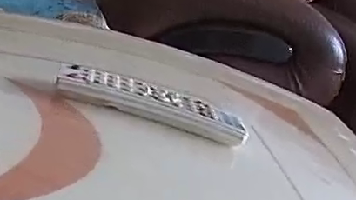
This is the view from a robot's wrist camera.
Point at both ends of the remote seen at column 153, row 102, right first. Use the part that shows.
column 247, row 135 and column 57, row 77
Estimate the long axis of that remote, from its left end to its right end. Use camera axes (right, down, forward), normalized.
x=0.93, y=0.32, z=0.19
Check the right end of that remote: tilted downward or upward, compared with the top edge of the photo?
Down
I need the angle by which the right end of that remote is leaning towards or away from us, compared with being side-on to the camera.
Away by 9°
